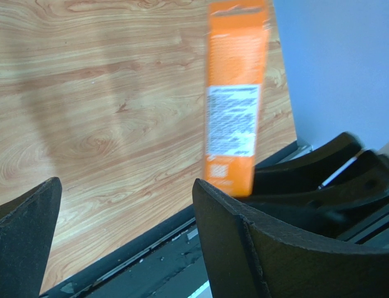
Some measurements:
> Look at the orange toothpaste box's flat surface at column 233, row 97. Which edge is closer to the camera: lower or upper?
the upper edge
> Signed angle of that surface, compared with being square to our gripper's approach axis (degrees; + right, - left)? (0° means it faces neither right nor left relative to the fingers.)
-13
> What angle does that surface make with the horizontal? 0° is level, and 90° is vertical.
50 degrees
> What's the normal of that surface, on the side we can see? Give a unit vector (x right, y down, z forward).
[0.01, 0.39, -0.92]
